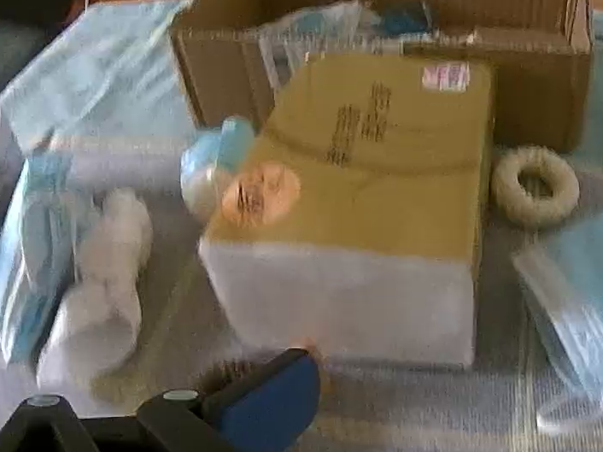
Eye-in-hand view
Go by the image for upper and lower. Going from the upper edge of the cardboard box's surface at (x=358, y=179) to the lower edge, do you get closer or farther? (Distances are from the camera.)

closer

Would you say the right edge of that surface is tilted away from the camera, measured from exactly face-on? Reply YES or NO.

NO

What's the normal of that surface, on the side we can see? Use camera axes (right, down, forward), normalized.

[-0.17, -0.71, -0.68]

